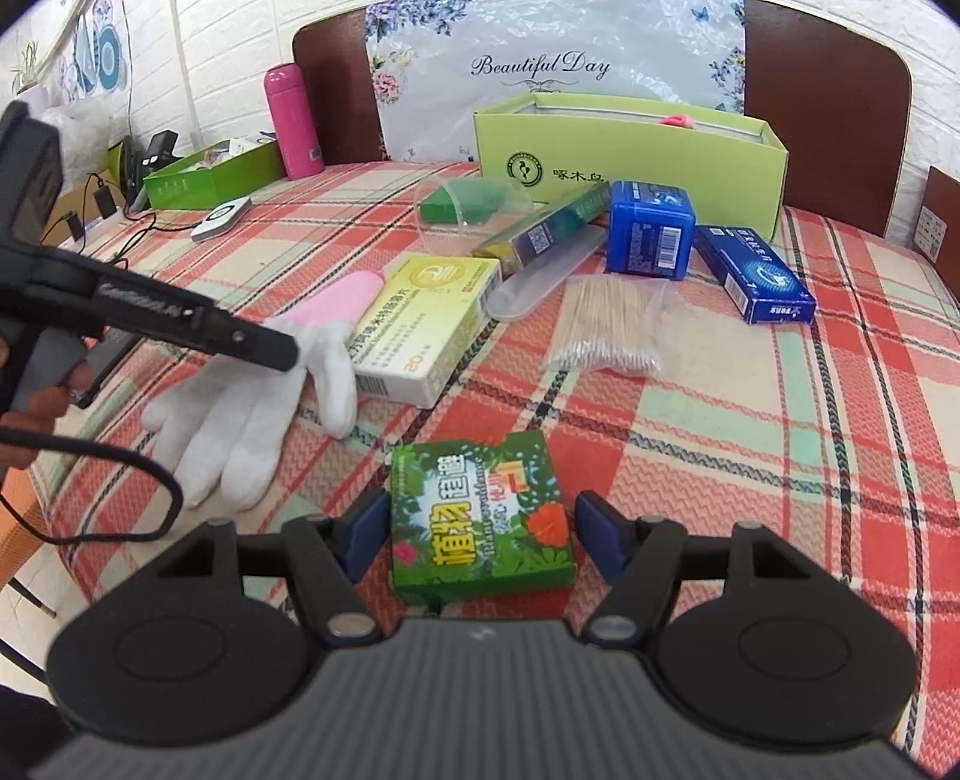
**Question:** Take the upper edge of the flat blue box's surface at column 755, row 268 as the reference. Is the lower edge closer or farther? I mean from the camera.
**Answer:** Closer

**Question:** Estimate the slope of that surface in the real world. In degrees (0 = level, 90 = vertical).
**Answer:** 2 degrees

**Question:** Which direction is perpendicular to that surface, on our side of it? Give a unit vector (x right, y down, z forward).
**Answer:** (-0.10, -0.70, -0.71)

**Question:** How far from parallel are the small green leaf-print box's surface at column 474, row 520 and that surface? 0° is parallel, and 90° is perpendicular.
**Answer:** 3 degrees

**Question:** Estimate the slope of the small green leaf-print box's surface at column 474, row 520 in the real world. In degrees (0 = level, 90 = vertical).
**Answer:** 2 degrees

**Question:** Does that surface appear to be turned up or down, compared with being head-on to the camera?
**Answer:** Up

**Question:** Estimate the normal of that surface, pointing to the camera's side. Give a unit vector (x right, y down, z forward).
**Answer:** (-0.05, -0.70, -0.71)

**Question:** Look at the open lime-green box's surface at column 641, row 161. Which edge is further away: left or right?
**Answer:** The left edge

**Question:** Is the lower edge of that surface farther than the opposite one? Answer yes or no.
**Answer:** Yes

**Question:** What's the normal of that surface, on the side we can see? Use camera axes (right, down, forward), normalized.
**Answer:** (-0.44, 0.68, -0.58)

